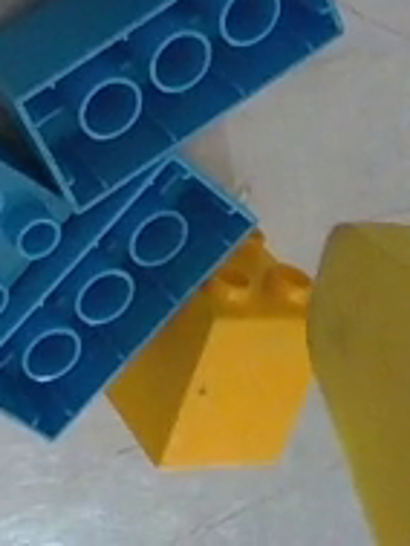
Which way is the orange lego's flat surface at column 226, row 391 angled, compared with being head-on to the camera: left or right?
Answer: right
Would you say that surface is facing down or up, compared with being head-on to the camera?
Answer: down
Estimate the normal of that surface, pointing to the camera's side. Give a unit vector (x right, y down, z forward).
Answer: [0.52, 0.57, -0.63]
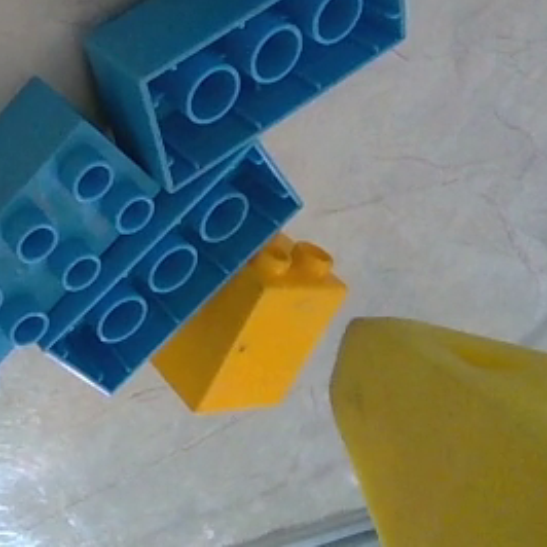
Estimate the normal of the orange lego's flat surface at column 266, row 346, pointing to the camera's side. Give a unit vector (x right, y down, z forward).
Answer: [0.65, 0.58, -0.49]
